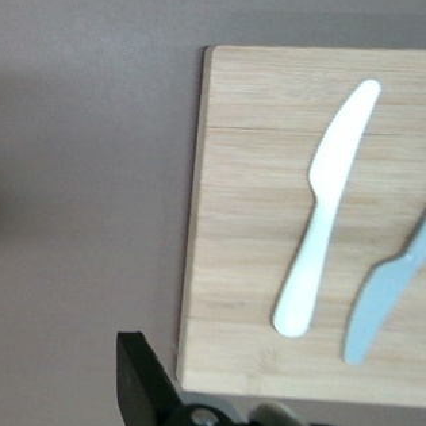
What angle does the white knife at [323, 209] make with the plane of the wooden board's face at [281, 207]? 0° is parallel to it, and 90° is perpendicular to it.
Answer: 1 deg
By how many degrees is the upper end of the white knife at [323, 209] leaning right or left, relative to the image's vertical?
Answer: right by 16 deg
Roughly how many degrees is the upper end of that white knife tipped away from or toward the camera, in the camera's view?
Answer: toward by 7 deg
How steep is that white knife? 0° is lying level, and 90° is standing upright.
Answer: 0 deg
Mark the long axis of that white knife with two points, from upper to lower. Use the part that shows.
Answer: [360, 78] and [287, 336]
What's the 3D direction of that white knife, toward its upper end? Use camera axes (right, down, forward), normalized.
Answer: (0.24, -0.96, -0.17)
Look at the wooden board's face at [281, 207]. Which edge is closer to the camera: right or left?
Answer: left
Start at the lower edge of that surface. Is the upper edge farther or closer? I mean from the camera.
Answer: closer
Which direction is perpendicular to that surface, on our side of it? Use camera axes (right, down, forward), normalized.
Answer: (0.32, 0.26, -0.91)
